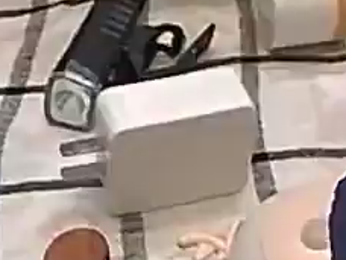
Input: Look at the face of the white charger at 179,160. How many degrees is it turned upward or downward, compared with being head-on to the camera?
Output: 43 degrees down.
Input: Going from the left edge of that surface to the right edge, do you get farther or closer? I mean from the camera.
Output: Farther.
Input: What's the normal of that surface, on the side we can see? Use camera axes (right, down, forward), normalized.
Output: [0.28, 0.63, -0.72]
